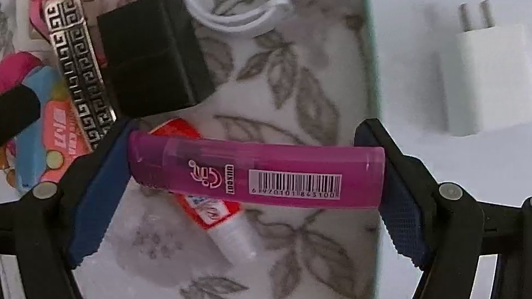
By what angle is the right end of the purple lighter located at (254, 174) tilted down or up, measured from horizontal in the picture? 7 deg down
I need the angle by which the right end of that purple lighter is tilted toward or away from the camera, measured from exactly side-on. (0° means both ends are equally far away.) 12 deg toward
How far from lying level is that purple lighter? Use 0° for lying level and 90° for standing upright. 0 deg
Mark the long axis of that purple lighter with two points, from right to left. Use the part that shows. (383, 183) and (126, 151)
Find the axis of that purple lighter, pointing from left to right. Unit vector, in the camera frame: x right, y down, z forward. [0.98, 0.11, -0.15]
